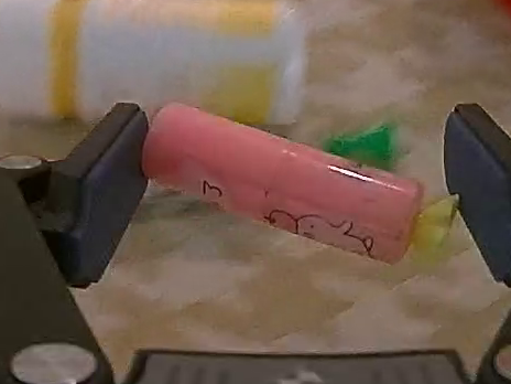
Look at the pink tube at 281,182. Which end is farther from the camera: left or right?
the left end

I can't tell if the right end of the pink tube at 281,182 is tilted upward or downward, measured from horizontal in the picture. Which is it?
downward

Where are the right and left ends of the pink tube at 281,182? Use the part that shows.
418,229 and 146,130

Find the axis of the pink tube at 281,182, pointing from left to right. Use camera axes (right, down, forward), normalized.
(0.92, 0.35, -0.18)

